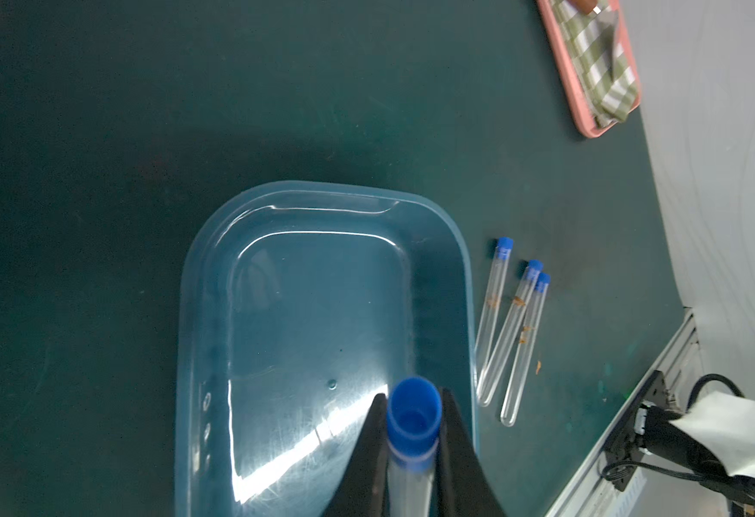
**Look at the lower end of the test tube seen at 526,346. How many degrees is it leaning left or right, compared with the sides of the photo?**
left by 14°

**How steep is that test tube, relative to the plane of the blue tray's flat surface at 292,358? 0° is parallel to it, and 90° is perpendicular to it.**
3°

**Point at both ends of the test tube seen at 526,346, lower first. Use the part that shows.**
506,426 and 544,273

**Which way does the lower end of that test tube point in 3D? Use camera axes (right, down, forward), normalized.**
[-0.37, 0.91, -0.16]

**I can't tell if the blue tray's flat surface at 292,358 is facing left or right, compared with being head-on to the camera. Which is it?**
right

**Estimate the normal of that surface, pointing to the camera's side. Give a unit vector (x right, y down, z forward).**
[0.44, -0.03, -0.90]

